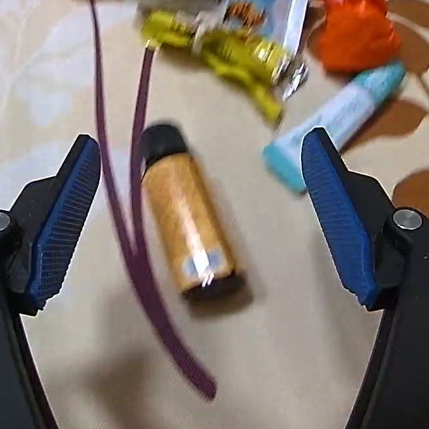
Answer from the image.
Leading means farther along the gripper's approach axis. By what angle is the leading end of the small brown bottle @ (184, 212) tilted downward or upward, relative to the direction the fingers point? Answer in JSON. {"direction": "up", "degrees": 26}
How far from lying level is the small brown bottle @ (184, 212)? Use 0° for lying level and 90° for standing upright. 1 degree.
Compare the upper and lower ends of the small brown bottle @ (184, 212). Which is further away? Upper.
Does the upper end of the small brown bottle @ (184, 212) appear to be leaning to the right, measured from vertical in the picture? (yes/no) No.
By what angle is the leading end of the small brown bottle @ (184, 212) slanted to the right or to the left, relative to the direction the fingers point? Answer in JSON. {"direction": "left", "degrees": 18}
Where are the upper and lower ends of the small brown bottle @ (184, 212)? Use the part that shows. (157, 123) and (212, 299)
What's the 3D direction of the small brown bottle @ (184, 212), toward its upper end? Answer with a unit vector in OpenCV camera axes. x=-0.30, y=-0.88, z=0.38
